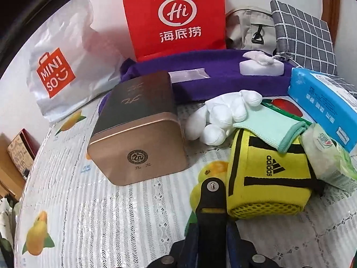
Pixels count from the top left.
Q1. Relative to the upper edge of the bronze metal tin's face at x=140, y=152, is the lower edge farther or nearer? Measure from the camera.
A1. Farther.

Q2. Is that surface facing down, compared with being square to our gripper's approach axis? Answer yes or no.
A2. Yes.

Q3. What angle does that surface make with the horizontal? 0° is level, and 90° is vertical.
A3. 88 degrees.

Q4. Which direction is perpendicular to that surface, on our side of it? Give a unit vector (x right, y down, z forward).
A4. x=0.13, y=0.59, z=-0.80

